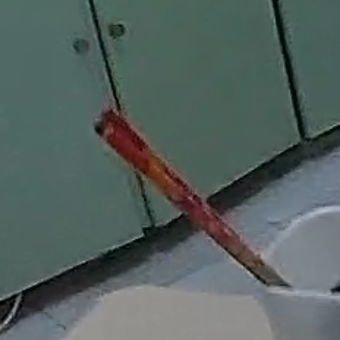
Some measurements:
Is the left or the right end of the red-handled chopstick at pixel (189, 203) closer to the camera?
left
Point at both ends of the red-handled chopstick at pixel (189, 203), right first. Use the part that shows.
(282, 289) and (99, 116)
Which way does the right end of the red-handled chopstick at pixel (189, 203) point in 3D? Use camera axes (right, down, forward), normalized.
(0.67, 0.64, 0.37)
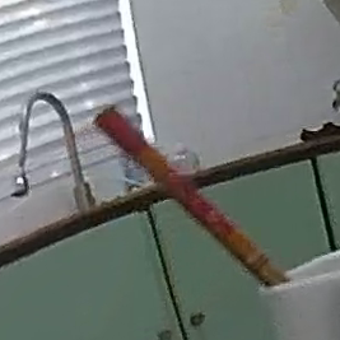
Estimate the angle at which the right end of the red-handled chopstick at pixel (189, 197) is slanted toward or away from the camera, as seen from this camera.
away by 5 degrees
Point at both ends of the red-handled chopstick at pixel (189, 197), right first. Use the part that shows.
(279, 285) and (100, 111)
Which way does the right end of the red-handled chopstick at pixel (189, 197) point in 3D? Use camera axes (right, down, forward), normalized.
(0.71, 0.71, 0.04)
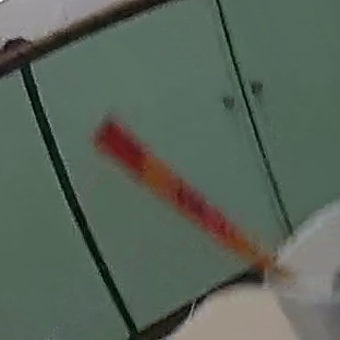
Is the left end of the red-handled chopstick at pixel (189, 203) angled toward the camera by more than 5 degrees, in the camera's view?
yes
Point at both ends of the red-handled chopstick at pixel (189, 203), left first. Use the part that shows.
(99, 127) and (283, 276)
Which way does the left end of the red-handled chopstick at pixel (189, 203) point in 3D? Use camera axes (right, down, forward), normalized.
(-0.77, -0.60, -0.20)
